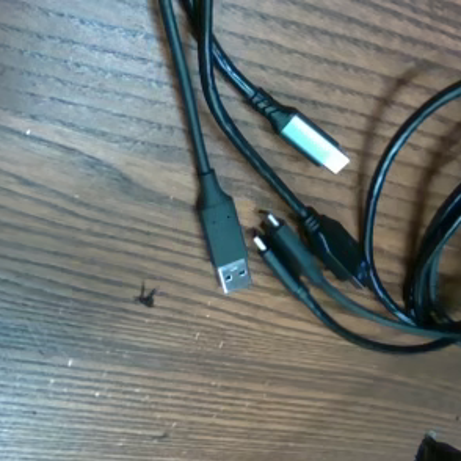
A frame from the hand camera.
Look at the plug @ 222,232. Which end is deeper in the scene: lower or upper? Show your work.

Ends: lower 238,291; upper 206,171
Axis, upper to lower (right, down, forward): (0.23, 0.90, 0.37)
Result: lower

